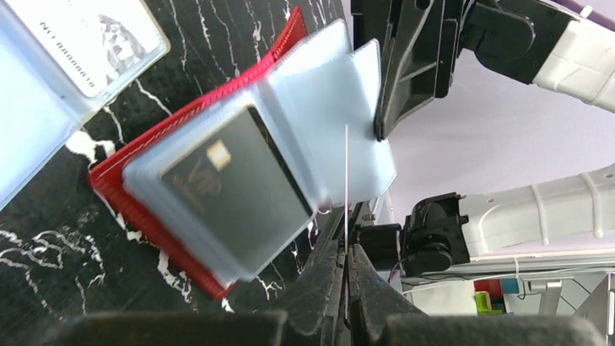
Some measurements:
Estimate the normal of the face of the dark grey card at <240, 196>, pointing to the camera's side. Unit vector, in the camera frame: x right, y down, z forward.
x=0.69, y=0.23, z=-0.68
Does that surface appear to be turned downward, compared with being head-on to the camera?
yes
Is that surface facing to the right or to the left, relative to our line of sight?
right
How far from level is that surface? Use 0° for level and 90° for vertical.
30°
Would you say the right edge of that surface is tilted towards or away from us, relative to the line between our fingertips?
away
